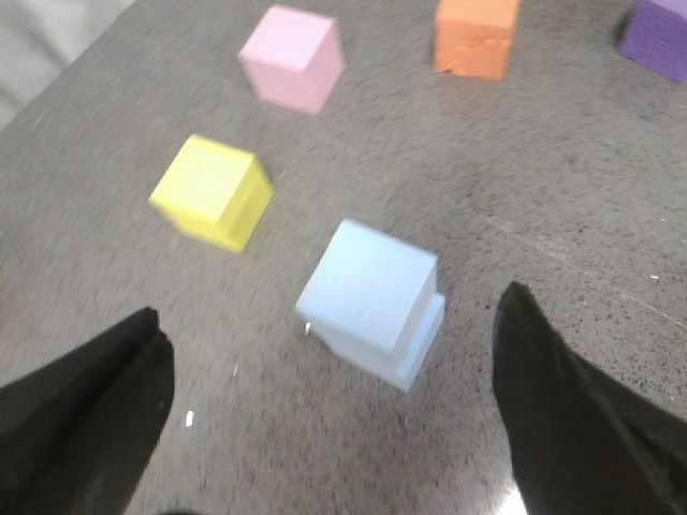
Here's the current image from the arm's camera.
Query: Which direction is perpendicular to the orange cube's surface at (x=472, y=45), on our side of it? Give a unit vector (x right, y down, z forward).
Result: x=-0.29, y=0.90, z=-0.33
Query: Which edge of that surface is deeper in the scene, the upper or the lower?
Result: the lower edge
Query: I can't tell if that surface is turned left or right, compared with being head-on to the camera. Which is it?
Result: left
